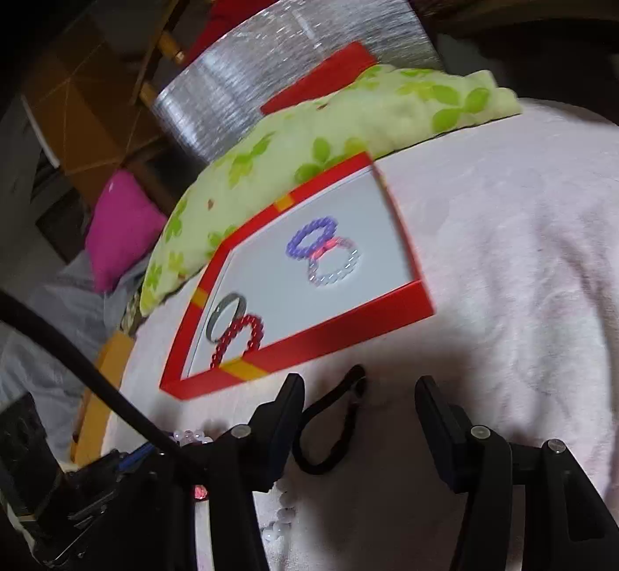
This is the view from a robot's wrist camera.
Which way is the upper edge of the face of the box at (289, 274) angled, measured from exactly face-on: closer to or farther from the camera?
Farther from the camera

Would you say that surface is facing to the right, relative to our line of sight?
No

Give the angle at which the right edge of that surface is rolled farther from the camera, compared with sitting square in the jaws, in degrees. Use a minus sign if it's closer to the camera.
-28

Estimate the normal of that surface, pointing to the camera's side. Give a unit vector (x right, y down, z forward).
[-0.57, -0.62, -0.54]

